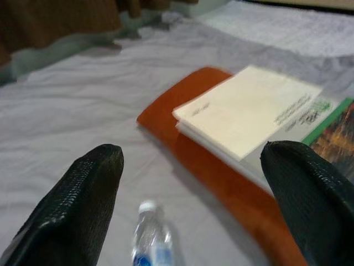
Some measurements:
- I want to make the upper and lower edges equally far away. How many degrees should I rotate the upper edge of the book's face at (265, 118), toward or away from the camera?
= Turn it 51° toward the camera
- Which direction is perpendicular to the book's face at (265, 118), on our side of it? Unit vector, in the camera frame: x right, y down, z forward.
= (-0.17, -0.73, -0.66)
